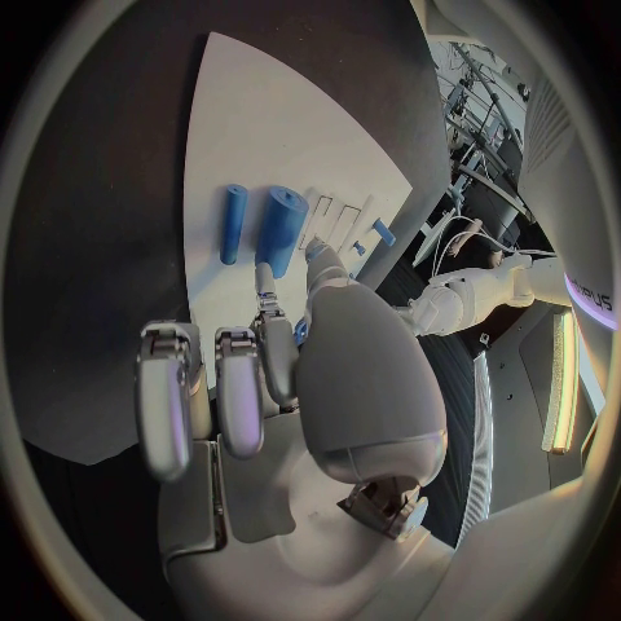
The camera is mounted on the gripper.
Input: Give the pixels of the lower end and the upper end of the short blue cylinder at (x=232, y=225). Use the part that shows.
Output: (x=227, y=264) and (x=239, y=185)
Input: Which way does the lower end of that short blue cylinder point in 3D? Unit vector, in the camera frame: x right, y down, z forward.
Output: (-0.42, 0.61, 0.67)
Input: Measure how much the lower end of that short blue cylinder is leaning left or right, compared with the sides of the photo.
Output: 9° left
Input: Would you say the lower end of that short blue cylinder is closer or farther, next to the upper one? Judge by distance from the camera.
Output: Farther
